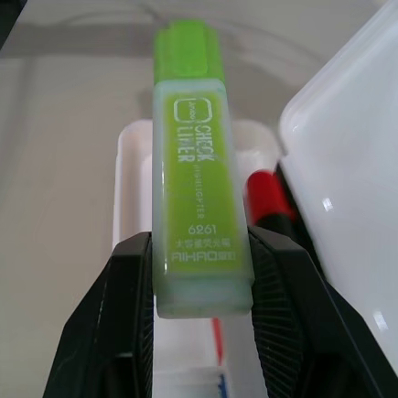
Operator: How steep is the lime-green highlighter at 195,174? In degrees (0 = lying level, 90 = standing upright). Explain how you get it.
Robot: Ends: upper 182,20; lower 207,317
Axis, lower to upper (right, down, forward): (-0.07, -0.83, 0.55)
Up: (0.07, -0.65, -0.76)
Result: 7°
